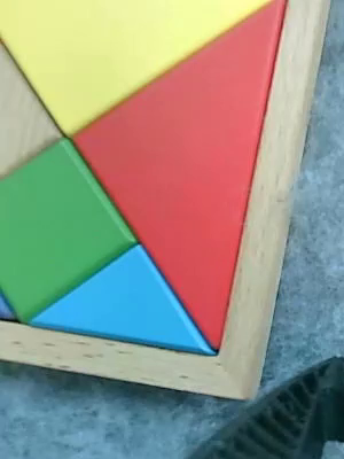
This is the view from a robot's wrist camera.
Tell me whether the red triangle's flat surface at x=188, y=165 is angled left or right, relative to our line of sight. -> left
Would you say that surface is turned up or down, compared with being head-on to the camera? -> up
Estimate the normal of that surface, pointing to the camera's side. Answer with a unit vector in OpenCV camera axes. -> x=-0.38, y=-0.21, z=-0.90
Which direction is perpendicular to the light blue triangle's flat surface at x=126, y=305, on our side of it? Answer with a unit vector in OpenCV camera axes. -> x=-0.38, y=-0.20, z=-0.90
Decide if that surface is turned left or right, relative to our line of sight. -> left
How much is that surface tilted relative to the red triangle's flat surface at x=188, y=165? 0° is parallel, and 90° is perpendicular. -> 1 degree
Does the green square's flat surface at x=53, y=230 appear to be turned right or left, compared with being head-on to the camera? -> left
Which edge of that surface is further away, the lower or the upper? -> upper
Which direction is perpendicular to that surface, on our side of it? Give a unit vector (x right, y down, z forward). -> x=-0.39, y=-0.21, z=-0.90
